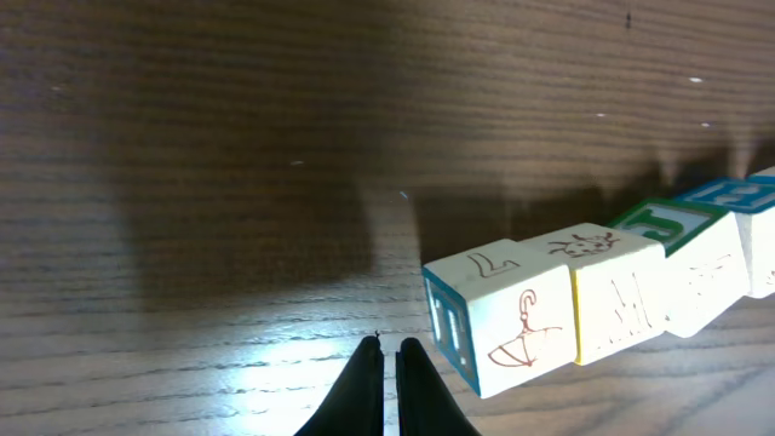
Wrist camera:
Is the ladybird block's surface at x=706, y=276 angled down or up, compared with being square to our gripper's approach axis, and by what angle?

up by 18 degrees

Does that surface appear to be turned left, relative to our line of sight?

no

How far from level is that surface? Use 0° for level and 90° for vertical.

2 degrees

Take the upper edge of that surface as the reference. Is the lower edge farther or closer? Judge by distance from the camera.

farther

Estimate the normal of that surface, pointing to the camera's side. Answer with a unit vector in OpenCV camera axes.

(0.29, 0.13, -0.95)

